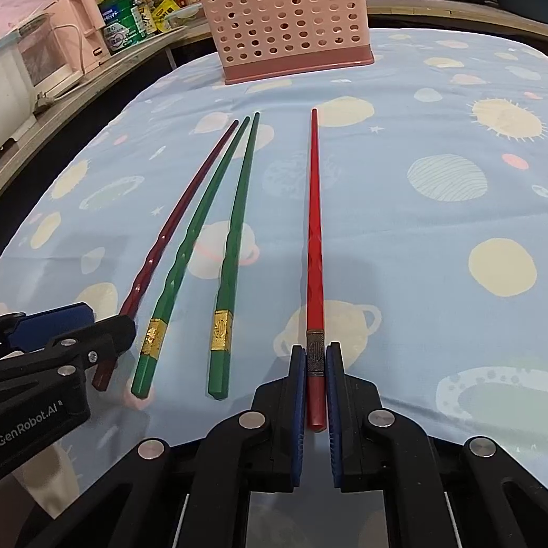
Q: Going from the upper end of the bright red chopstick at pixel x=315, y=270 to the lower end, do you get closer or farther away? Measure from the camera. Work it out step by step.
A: Ends: lower x=316, y=431; upper x=314, y=108
Axis, upper to lower (right, down, forward): (-0.07, 0.79, -0.60)
Result: closer
